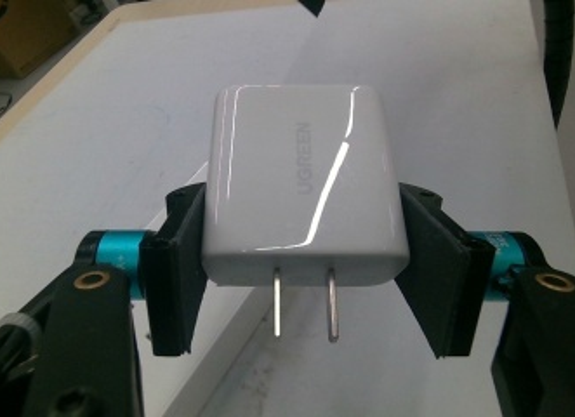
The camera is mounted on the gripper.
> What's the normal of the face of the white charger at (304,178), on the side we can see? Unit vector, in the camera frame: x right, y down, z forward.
x=0.04, y=-0.45, z=-0.89
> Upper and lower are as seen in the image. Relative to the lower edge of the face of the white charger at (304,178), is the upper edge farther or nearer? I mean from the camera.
Farther
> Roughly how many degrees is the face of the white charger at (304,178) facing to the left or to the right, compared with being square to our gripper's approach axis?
1° to the left
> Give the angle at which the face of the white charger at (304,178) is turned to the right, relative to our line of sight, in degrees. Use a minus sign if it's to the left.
5
